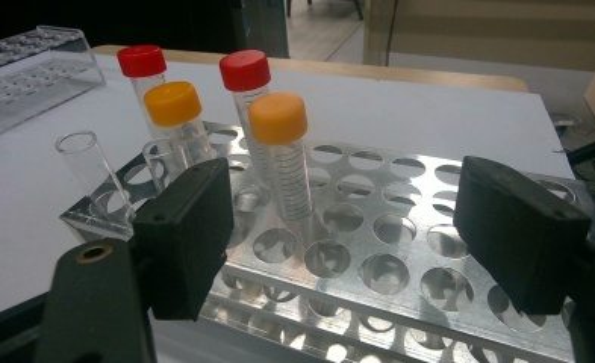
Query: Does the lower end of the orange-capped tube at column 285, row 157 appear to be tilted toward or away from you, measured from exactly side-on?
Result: away
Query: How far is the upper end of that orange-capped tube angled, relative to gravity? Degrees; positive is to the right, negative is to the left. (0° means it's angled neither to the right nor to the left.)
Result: -2
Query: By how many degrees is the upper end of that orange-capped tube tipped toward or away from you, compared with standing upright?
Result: toward by 3°
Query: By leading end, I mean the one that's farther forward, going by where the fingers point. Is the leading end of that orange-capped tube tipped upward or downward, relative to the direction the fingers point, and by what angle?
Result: down by 64°
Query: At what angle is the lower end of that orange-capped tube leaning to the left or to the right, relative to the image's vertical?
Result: right by 10°
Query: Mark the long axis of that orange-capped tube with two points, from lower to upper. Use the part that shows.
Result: column 296, row 219 and column 273, row 93
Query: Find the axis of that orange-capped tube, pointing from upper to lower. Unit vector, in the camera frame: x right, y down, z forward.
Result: x=0.11, y=0.72, z=0.68
